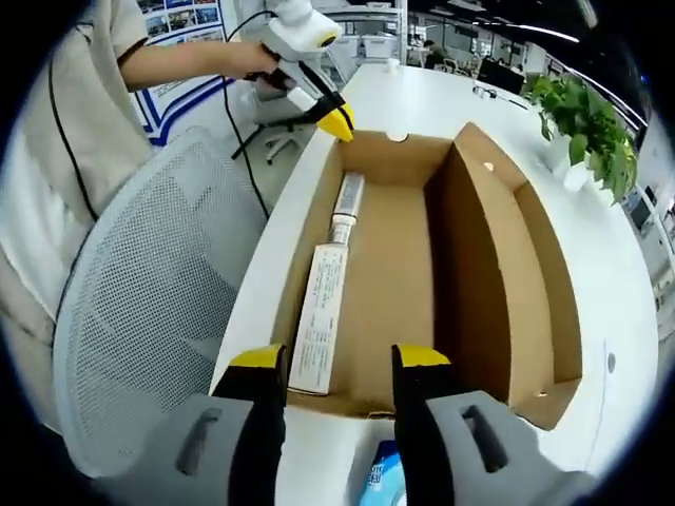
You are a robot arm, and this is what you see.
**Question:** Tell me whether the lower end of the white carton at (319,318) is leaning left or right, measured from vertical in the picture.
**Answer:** left

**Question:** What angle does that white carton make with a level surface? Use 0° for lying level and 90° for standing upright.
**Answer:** 0 deg

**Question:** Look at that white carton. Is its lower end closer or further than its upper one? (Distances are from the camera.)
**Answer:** closer

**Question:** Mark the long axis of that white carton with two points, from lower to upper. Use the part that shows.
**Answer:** (307,393) and (332,243)

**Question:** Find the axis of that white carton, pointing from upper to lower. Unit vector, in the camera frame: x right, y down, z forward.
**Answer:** [-0.13, 0.84, -0.53]

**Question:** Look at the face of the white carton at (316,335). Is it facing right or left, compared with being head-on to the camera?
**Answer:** left

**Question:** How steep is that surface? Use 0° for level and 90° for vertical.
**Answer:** 0 deg

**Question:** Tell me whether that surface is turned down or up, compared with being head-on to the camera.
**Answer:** up

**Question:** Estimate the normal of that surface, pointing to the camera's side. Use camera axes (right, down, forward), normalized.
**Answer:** [-0.08, -0.55, -0.83]

